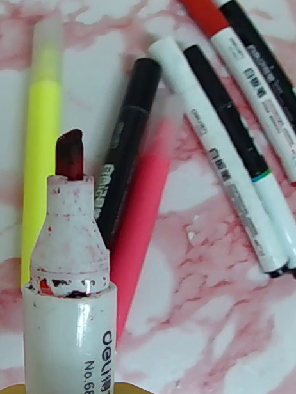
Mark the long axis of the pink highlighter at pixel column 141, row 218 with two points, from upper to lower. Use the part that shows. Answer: column 169, row 94 and column 108, row 341
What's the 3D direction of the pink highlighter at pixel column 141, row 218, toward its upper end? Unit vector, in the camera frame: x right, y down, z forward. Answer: x=0.22, y=-0.92, z=0.31
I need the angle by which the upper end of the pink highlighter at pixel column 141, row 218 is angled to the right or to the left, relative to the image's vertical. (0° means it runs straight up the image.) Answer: right by 14 deg
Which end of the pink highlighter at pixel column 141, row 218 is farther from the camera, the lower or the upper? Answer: upper
